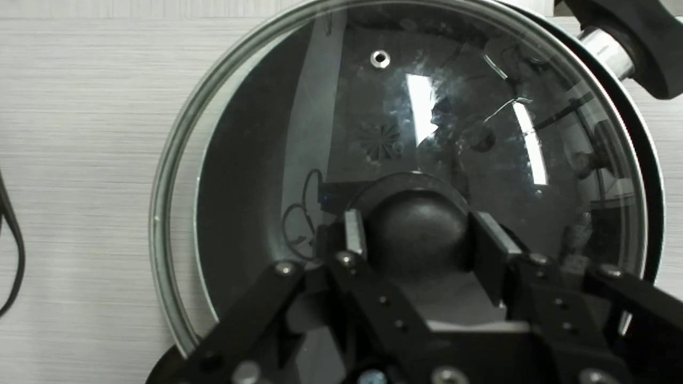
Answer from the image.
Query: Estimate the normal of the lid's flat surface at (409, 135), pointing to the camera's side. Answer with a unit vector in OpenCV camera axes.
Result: x=-0.03, y=0.04, z=-1.00
